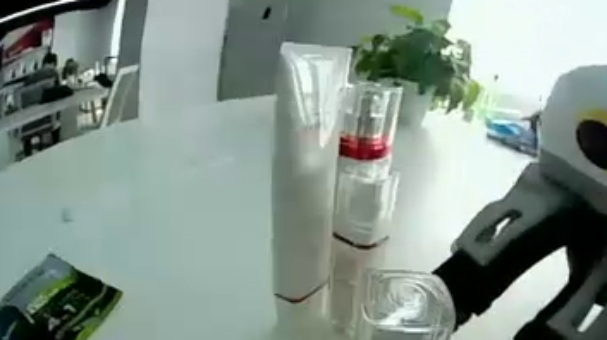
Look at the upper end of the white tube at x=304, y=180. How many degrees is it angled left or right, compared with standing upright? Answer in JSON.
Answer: {"direction": "left", "degrees": 2}
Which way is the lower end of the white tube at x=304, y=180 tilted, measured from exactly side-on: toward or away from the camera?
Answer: Away
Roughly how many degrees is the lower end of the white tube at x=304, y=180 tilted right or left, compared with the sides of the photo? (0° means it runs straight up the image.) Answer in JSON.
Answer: {"direction": "left", "degrees": 3}
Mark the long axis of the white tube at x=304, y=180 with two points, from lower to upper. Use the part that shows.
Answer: x=304, y=317 and x=318, y=44
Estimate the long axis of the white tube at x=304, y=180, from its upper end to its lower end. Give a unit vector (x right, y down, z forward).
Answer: [-0.03, 0.97, 0.25]
